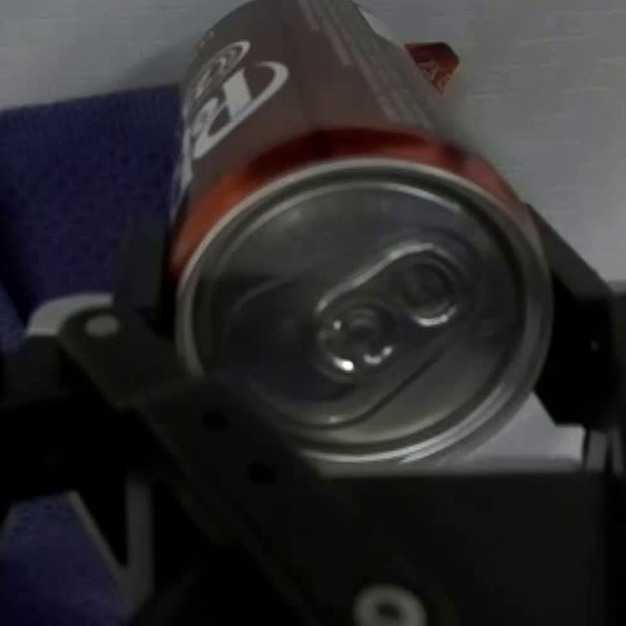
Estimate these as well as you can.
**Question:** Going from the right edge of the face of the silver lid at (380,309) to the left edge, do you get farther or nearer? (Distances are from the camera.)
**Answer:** nearer

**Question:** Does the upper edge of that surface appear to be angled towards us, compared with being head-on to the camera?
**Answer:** yes

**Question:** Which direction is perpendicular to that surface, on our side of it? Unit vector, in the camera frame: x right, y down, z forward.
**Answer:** (0.10, 0.44, -0.89)

